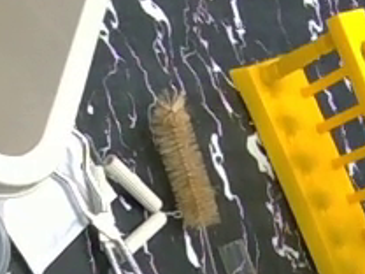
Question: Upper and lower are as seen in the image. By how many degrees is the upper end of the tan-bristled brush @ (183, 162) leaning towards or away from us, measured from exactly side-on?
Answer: Away by 3 degrees.

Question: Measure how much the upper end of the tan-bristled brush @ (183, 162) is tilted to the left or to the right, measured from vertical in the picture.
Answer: Left by 19 degrees.

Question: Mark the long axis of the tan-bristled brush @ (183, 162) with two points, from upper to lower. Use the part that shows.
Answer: (161, 94) and (205, 228)

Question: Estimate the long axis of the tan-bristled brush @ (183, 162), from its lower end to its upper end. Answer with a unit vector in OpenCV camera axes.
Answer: (-0.33, -0.94, 0.09)

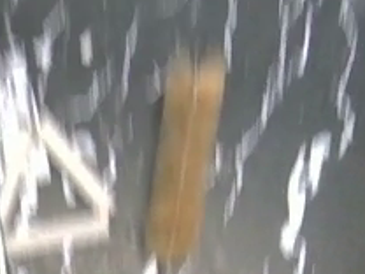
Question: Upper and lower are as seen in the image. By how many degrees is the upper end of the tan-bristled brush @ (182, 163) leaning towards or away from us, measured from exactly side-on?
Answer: Away by 8 degrees.

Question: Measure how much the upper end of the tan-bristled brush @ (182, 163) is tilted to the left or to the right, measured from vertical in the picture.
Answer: Right by 6 degrees.

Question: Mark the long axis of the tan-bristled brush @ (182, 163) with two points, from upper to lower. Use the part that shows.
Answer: (193, 57) and (172, 262)

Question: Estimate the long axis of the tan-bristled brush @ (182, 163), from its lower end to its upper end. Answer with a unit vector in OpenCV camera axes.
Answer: (0.06, -0.98, 0.17)

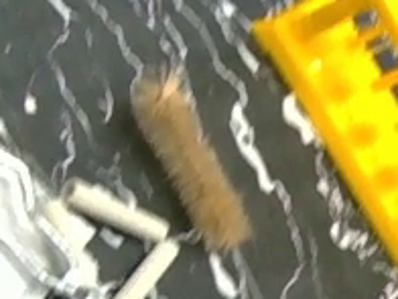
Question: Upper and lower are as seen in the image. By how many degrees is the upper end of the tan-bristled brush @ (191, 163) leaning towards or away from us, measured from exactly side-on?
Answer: Towards by 4 degrees.

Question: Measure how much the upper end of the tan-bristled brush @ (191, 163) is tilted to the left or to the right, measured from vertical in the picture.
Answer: Left by 25 degrees.

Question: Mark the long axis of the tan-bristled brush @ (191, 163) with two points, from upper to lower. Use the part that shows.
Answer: (148, 72) and (232, 249)

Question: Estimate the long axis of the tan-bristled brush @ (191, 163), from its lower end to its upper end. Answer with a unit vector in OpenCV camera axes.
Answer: (-0.39, -0.92, -0.06)

